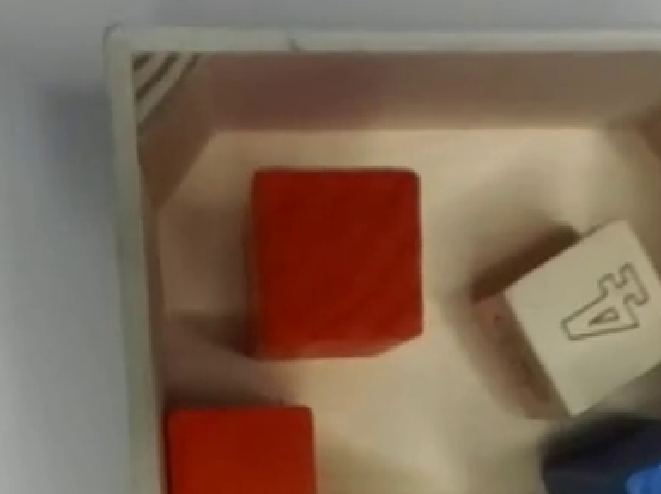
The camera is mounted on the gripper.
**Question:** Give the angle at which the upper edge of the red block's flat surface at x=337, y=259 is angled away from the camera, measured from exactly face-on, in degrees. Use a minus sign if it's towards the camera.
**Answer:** 1

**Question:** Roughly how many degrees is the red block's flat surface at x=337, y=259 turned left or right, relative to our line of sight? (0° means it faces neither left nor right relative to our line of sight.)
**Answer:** 0°

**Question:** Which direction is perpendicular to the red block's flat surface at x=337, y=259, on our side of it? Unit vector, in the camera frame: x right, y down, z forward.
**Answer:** x=0.00, y=-0.02, z=-1.00

